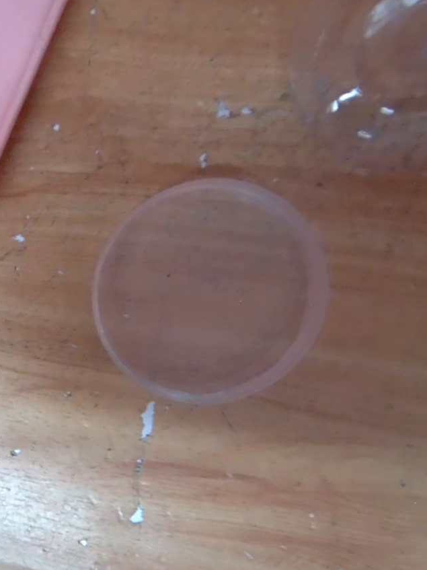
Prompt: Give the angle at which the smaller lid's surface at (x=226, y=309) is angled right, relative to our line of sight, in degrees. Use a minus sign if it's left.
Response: 21

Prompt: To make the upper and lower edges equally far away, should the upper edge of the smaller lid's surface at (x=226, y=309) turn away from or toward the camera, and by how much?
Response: Turn it away from the camera by 7 degrees

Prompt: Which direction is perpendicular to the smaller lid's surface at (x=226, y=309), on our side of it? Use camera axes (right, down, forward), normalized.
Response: x=0.34, y=0.07, z=-0.94

